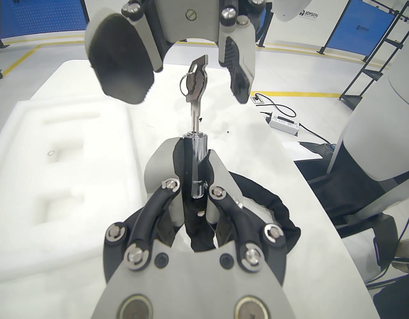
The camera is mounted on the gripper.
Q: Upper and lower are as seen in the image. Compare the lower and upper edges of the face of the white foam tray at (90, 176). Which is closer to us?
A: Lower.
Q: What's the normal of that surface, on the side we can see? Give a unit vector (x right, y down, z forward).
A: [0.11, -0.60, -0.79]
